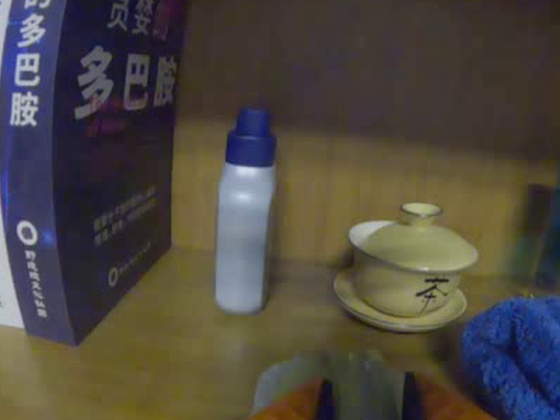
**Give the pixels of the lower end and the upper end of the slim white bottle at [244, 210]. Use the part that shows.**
[239, 313] and [254, 108]

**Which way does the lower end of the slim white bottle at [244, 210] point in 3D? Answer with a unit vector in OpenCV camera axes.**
x=-0.08, y=0.98, z=0.19

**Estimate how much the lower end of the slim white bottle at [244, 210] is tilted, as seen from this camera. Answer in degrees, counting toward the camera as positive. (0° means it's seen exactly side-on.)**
-12

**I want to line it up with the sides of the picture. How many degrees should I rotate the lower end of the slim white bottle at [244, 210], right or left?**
turn it 4° right

